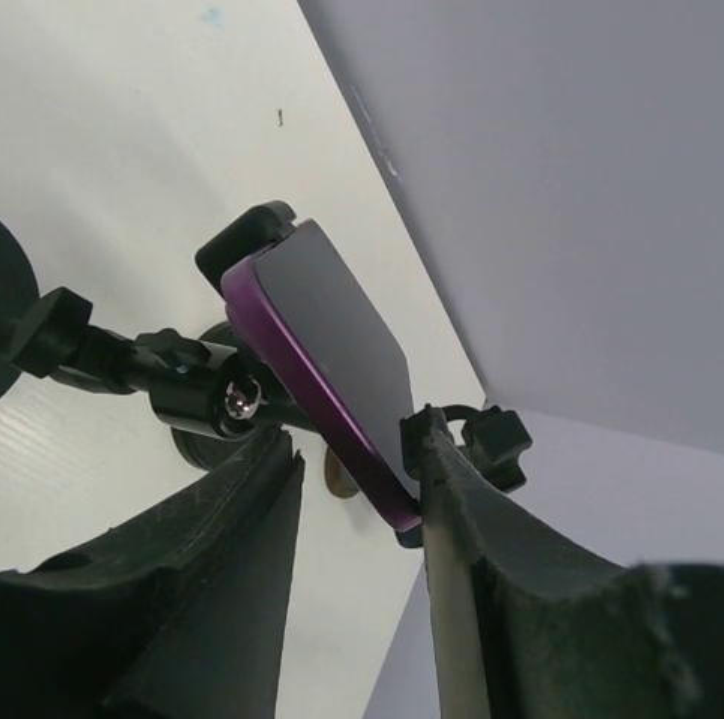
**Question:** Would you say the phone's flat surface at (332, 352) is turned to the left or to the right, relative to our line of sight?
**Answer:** right

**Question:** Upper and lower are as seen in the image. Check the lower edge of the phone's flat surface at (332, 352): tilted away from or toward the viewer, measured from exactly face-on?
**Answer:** toward

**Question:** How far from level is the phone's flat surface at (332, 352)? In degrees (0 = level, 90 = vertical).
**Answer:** 43 deg

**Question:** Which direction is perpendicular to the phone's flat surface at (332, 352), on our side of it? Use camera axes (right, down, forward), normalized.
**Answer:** [0.83, -0.50, -0.24]

